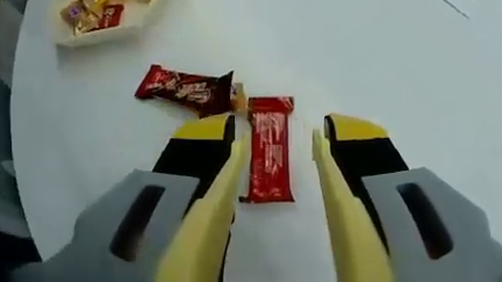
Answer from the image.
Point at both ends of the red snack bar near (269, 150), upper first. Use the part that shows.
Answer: (271, 95) and (268, 204)
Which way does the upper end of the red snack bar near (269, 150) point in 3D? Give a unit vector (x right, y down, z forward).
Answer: x=0.08, y=-0.96, z=0.26
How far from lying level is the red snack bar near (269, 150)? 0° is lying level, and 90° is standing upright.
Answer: 1 degree.
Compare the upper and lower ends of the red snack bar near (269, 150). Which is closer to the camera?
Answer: The lower end.
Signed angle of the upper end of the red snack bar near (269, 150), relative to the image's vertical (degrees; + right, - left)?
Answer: 2
